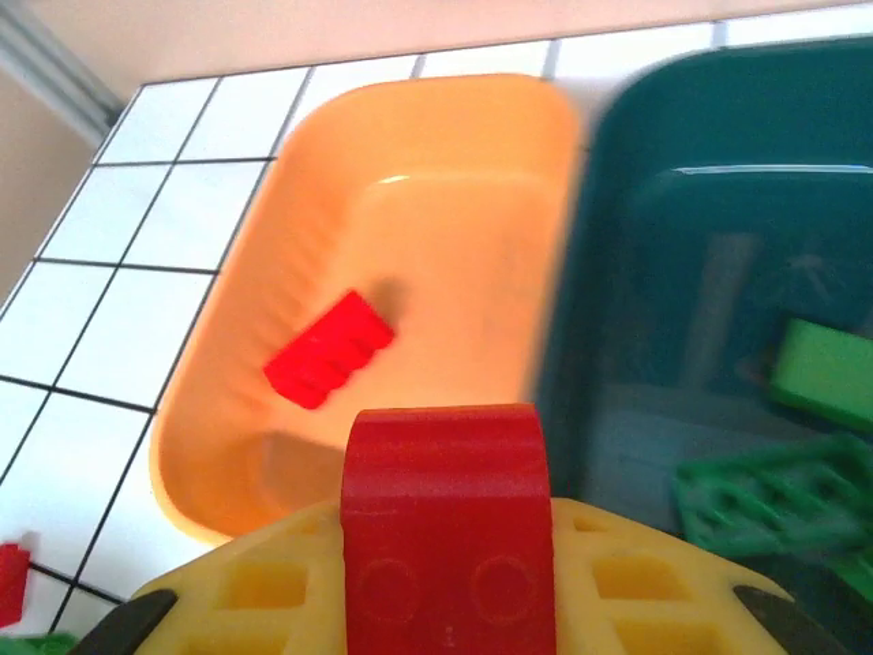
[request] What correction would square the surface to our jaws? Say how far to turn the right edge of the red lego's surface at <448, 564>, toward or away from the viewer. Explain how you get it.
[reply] Normal (right, down, forward): (-0.12, -0.06, -0.99)
Line between the fingertips: (1.00, -0.02, -0.01)
Result: turn it away from the viewer by 6°
